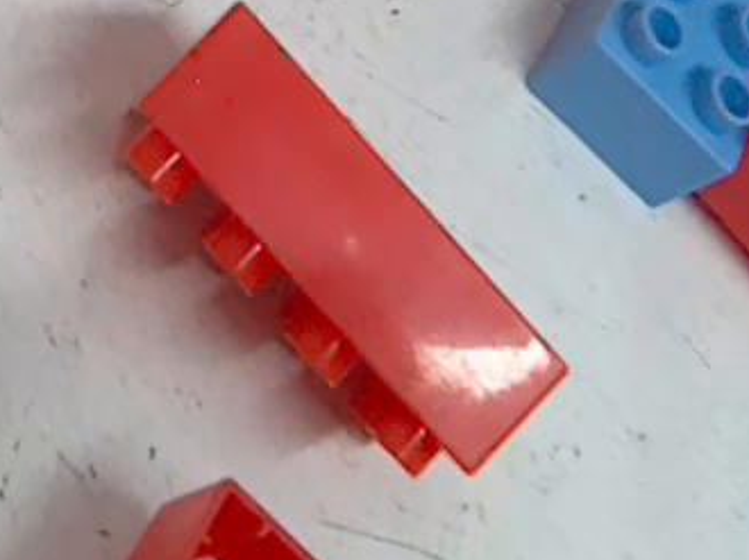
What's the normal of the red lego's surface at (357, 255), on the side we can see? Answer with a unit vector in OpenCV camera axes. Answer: [0.27, -0.01, -0.96]
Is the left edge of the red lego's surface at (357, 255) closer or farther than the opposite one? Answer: Closer.
